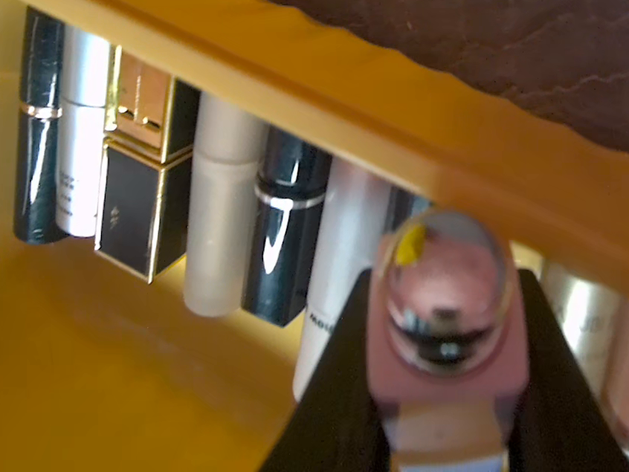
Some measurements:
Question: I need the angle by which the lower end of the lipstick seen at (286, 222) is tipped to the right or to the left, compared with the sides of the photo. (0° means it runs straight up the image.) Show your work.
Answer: Ends: lower (269, 325); upper (301, 130)
Result: 9 degrees left

